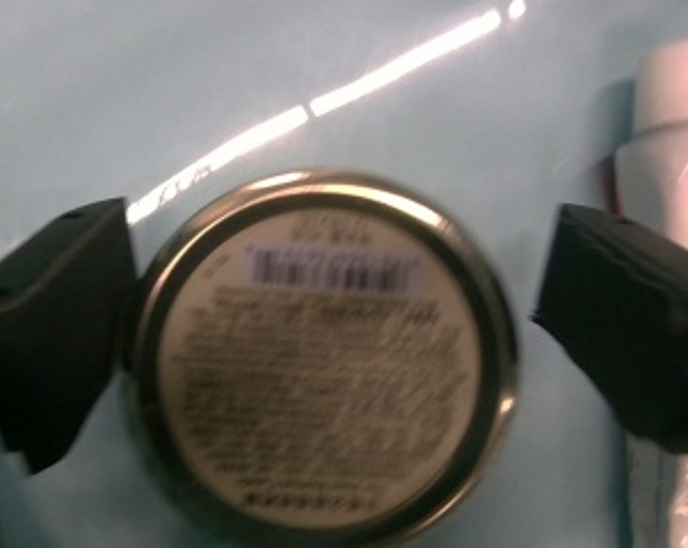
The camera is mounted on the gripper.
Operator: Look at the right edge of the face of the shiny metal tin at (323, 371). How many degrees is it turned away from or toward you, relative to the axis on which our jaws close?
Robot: Away from me by 2 degrees.
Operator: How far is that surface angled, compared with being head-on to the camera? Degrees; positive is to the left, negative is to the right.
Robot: -4
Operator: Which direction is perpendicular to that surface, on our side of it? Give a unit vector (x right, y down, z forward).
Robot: x=0.10, y=0.01, z=-0.99
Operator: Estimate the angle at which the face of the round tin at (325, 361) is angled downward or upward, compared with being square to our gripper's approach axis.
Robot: Upward by 17 degrees.
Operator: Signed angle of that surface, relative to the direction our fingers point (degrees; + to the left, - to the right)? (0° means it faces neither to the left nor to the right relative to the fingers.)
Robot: -2
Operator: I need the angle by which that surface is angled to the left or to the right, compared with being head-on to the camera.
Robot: To the right by 4 degrees.
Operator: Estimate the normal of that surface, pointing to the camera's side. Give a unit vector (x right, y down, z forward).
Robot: x=0.10, y=0.01, z=-0.99
